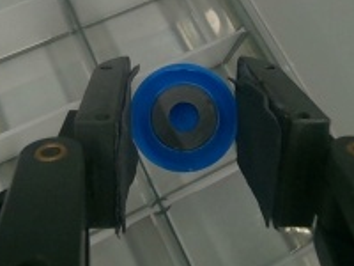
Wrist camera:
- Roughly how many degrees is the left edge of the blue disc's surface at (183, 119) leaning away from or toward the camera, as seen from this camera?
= 4° toward.
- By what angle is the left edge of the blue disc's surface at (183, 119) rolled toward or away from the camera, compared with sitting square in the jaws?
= 1° away.
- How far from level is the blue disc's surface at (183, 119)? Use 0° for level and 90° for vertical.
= 14°.
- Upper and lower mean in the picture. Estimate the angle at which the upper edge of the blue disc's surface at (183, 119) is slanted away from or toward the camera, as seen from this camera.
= 3° toward.
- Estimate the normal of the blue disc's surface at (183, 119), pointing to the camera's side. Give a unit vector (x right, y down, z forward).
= [0.05, 0.09, -0.99]
